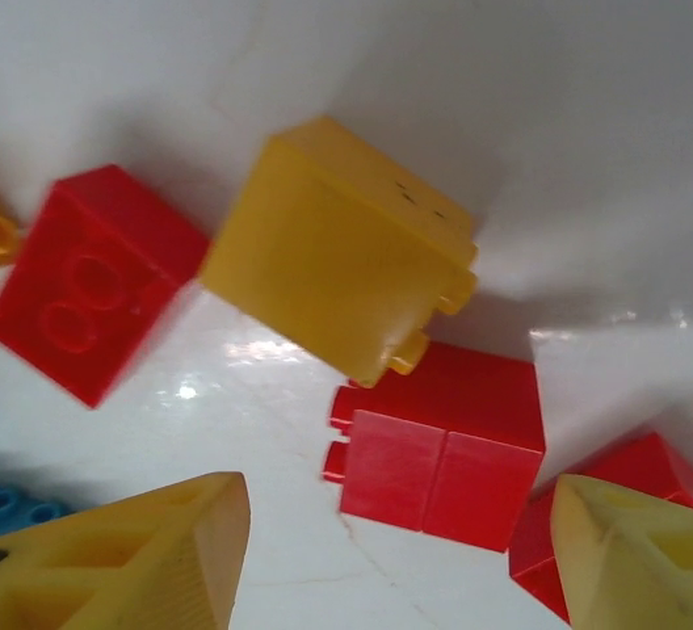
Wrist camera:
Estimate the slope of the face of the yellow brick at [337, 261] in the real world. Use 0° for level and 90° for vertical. 1 degree
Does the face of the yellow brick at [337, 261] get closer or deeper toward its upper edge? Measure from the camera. closer
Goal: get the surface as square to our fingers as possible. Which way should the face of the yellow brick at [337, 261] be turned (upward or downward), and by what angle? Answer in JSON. {"turn": "down", "degrees": 1}
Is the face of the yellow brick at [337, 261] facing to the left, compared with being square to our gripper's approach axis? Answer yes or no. yes
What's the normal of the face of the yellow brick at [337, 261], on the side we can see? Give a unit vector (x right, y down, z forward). [-0.23, 0.43, -0.87]
